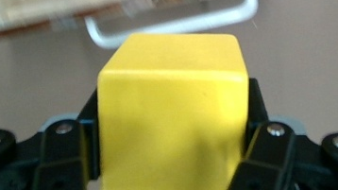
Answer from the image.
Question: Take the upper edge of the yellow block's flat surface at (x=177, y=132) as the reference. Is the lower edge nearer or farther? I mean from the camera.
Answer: Farther.

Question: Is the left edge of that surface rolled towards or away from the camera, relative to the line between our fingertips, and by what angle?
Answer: 1 degree towards.

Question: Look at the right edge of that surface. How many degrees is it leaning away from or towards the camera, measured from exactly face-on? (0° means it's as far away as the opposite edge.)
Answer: 3 degrees towards.

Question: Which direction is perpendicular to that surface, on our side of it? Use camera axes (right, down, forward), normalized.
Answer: [-0.07, 0.40, -0.91]

